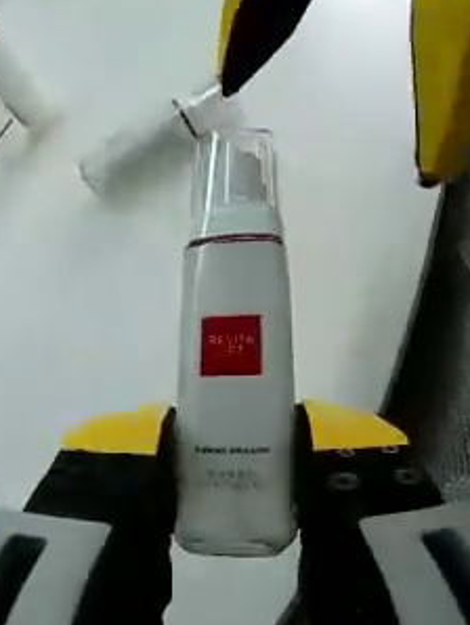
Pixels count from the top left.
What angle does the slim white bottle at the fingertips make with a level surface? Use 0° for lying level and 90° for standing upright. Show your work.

Ends: upper (229, 131); lower (241, 556)
Axis, lower to upper (right, down, forward): (-0.03, -0.94, 0.34)
Up: (-0.35, -0.40, -0.85)
Result: 5°

